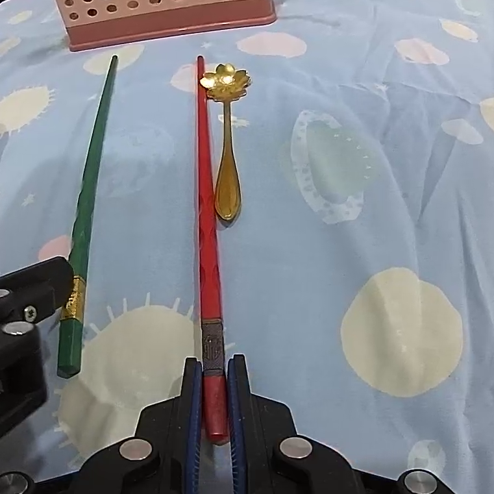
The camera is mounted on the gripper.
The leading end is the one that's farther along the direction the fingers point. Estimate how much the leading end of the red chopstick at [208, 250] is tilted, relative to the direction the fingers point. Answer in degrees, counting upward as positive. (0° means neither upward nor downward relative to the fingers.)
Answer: 40
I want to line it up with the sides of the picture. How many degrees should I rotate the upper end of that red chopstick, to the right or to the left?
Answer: Turn it 3° right
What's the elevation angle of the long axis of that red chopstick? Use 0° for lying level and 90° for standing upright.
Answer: 2°
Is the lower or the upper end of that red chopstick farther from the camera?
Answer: Upper
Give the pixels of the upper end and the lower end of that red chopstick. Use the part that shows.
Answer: [199, 56] and [217, 444]
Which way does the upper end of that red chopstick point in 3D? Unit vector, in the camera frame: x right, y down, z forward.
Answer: [-0.09, -0.78, 0.62]
